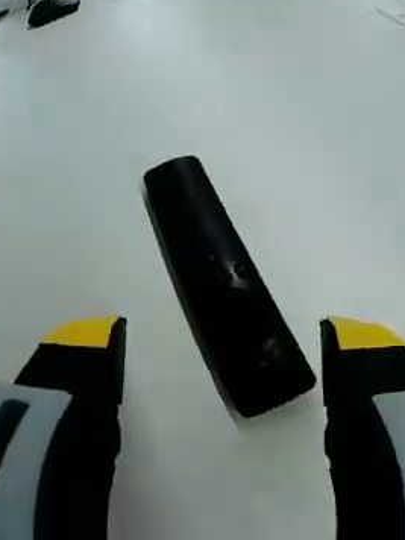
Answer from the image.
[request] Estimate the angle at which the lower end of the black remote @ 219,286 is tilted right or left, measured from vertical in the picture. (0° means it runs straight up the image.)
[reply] Right by 24°
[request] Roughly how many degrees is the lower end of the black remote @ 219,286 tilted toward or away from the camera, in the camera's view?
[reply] Toward by 24°
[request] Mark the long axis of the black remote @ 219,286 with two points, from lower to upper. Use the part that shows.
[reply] 278,407 and 166,162
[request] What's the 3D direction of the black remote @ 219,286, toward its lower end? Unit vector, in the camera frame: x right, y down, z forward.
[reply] x=0.35, y=0.84, z=-0.40
